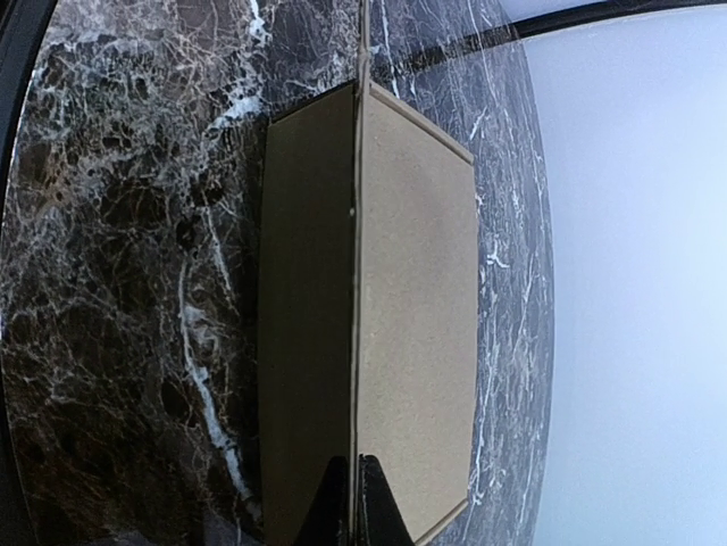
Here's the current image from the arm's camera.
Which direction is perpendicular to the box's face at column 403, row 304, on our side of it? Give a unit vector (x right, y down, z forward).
(0.77, -0.05, -0.63)
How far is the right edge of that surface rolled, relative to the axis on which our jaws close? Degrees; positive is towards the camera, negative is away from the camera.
-50
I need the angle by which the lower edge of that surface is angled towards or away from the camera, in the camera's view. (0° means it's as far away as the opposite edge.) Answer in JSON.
{"direction": "none", "degrees": 0}
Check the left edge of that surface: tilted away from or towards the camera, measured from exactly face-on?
towards
